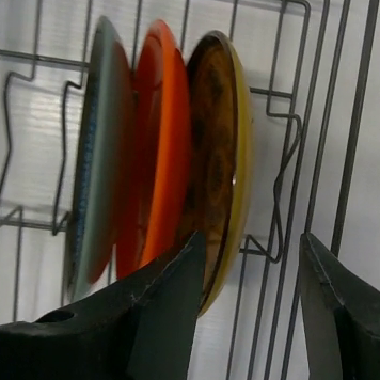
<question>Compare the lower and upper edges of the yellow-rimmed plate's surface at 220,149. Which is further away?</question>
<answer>the upper edge</answer>
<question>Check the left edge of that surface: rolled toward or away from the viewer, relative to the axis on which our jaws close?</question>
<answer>away from the viewer</answer>
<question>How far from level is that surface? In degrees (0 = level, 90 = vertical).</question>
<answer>62°</answer>
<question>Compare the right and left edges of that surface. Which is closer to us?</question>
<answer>the right edge</answer>
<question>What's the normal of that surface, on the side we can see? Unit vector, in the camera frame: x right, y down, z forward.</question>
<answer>x=-0.92, y=-0.07, z=-0.39</answer>
